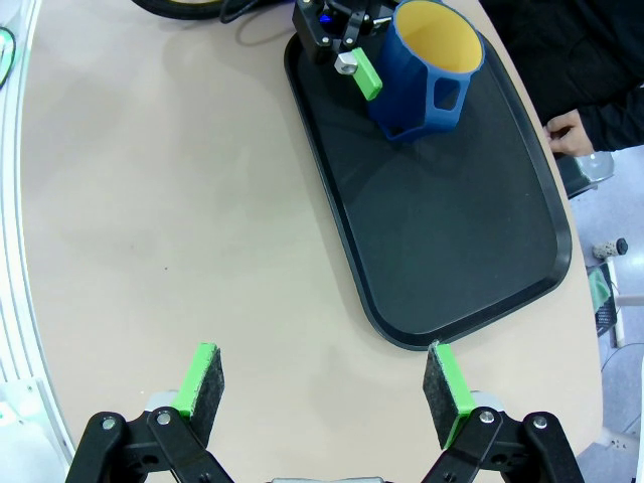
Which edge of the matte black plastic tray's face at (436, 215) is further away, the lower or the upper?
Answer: The upper edge.
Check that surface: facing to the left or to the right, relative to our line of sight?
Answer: Right.
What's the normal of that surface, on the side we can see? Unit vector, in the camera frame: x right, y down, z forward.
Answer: x=0.15, y=-0.14, z=-0.98
